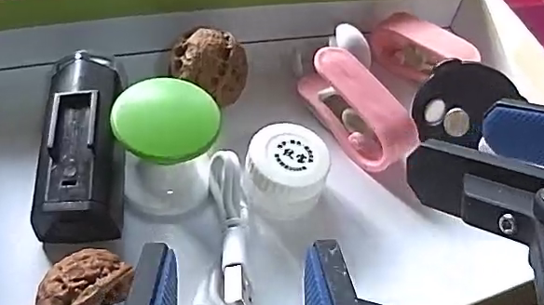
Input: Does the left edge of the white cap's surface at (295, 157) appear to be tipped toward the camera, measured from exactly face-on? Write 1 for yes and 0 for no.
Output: 1
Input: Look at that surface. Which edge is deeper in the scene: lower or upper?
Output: The upper edge.
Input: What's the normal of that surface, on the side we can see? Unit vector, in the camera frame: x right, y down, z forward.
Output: [0.14, -0.62, -0.77]
